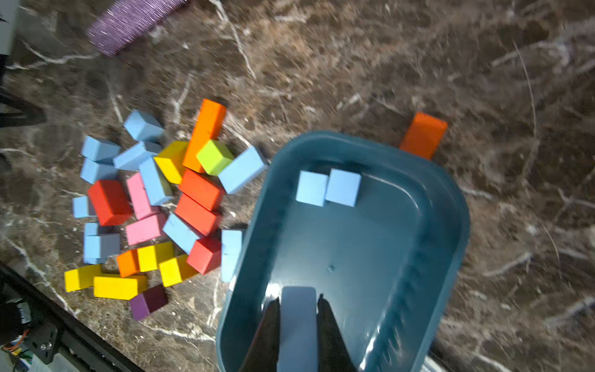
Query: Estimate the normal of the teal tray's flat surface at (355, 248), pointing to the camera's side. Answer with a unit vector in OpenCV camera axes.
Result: (-0.27, -0.05, -0.96)
